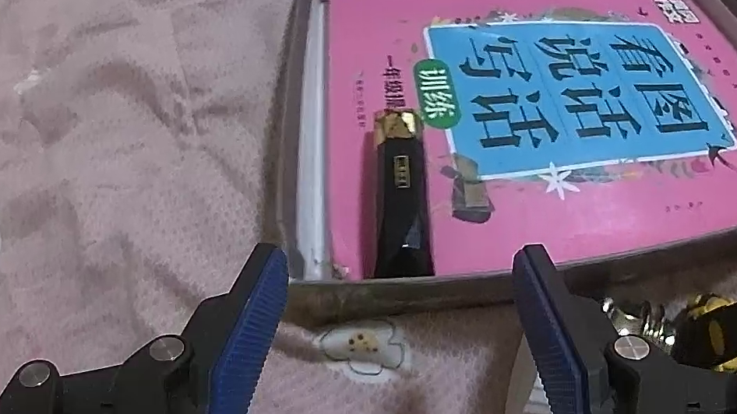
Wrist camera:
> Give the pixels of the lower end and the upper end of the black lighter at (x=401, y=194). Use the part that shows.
(x=403, y=278) and (x=400, y=110)
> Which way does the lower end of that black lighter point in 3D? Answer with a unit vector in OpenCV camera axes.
(-0.02, 0.87, -0.48)
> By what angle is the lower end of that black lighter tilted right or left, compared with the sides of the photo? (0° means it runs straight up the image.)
Right by 1 degree
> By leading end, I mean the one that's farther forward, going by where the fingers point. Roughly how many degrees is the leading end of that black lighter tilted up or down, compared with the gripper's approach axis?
Up by 36 degrees
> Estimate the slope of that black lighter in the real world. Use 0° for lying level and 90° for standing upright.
1 degree
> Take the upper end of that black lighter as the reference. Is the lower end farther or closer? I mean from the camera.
Closer
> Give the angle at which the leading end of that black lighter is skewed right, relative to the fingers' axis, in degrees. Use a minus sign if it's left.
-1
